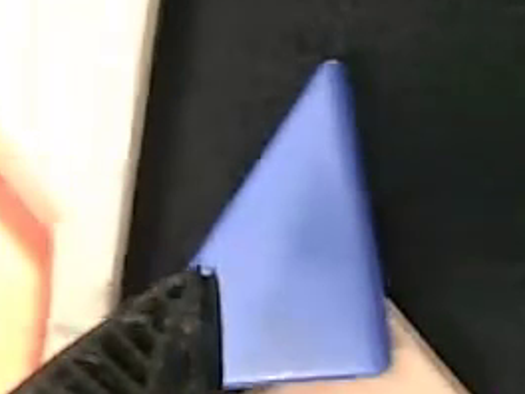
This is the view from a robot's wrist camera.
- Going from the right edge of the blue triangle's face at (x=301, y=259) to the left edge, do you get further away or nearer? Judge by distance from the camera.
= Further away.
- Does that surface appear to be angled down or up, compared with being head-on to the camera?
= Down.
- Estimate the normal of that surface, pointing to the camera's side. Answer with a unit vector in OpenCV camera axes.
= x=-0.23, y=0.17, z=-0.96
